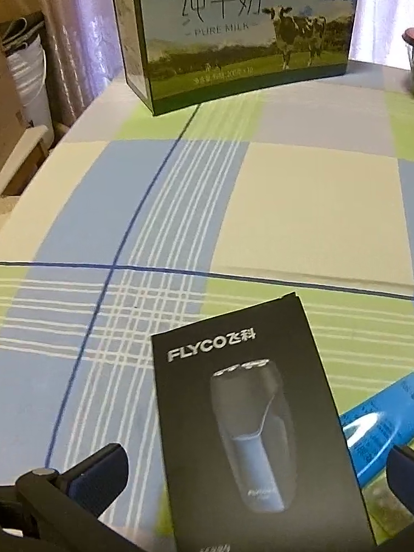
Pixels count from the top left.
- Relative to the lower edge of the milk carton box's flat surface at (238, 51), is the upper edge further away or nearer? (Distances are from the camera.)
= Nearer.
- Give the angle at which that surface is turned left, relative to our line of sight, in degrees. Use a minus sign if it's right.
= -29
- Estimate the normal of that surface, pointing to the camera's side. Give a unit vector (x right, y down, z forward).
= x=0.44, y=0.68, z=-0.59
